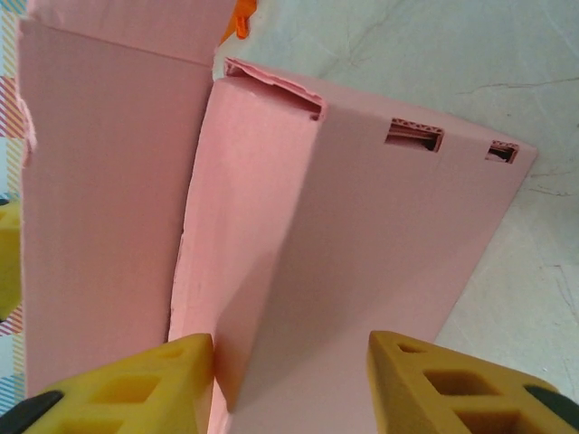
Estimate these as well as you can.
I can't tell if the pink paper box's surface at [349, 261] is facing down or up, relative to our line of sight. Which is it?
Down.
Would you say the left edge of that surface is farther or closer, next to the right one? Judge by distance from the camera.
Closer.
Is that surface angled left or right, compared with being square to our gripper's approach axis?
Right.
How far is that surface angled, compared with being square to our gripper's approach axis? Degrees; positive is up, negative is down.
-7
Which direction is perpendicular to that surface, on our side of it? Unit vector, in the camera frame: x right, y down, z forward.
(0.58, 0.44, -0.69)
